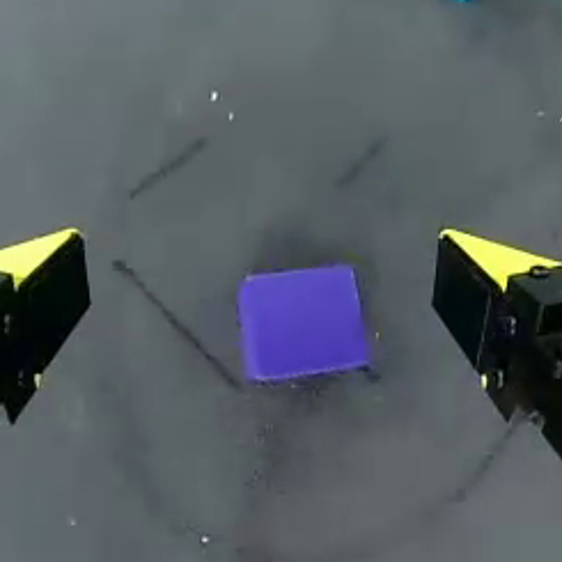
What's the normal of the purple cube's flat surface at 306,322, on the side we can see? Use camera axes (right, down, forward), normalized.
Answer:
(0.08, -0.21, -0.98)
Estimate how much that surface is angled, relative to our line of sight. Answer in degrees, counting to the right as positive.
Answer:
7
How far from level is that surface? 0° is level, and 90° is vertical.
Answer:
5 deg.
